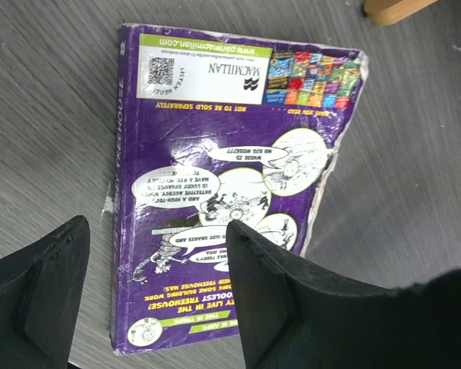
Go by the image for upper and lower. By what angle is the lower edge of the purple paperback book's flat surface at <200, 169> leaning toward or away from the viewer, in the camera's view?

21 deg away

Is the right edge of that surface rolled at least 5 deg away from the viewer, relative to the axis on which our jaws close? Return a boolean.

True

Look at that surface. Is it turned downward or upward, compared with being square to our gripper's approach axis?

Up

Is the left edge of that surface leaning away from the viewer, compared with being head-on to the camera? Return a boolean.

False

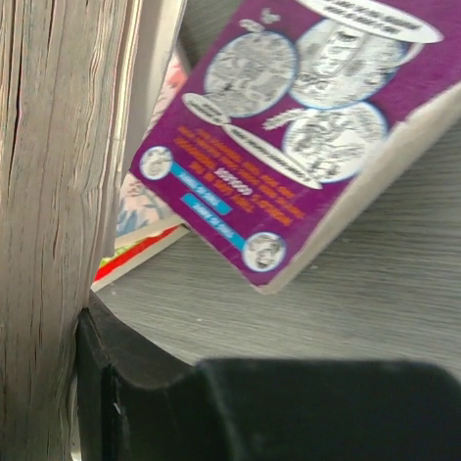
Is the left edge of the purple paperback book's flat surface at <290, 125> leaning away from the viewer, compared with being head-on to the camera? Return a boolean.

True

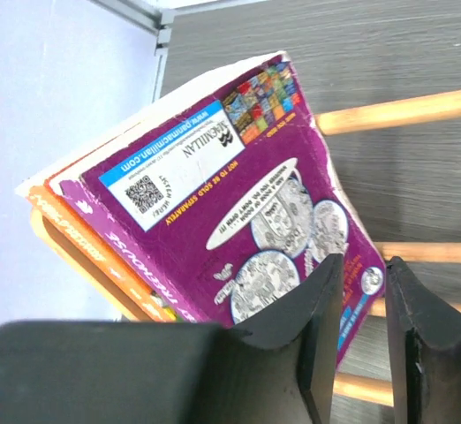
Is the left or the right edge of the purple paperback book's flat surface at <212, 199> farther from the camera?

Right

